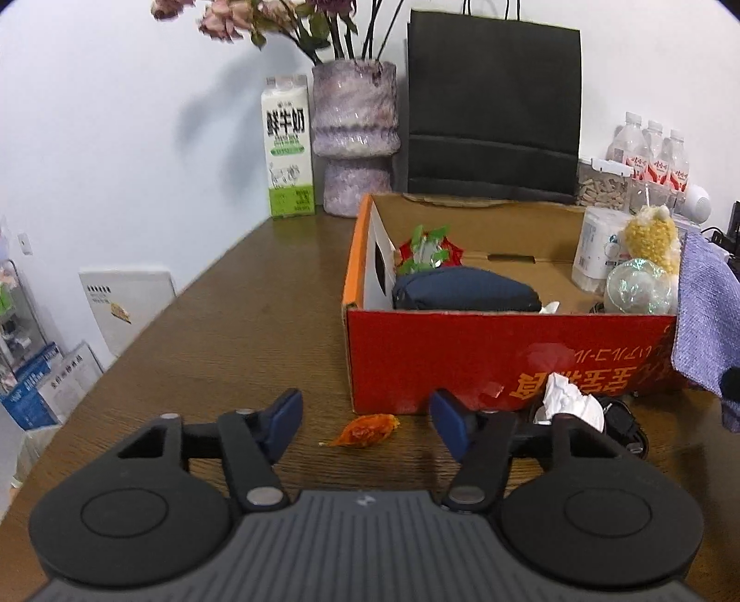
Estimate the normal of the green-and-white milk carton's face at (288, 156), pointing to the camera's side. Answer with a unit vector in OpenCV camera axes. [0.12, 0.48, -0.87]
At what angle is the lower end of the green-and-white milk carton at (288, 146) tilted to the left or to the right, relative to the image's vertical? 5° to the right
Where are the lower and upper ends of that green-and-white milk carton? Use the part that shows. (294, 216) and (283, 76)
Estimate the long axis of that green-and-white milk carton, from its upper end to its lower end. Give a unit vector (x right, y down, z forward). [0.03, 0.88, 0.48]
